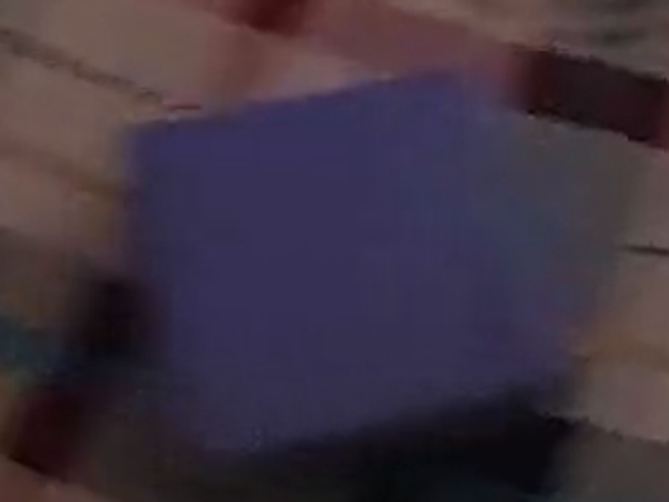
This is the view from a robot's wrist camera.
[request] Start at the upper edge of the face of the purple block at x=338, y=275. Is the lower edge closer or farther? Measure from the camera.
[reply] Closer
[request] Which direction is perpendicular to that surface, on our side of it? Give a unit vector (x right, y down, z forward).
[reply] x=0.09, y=-0.35, z=-0.93
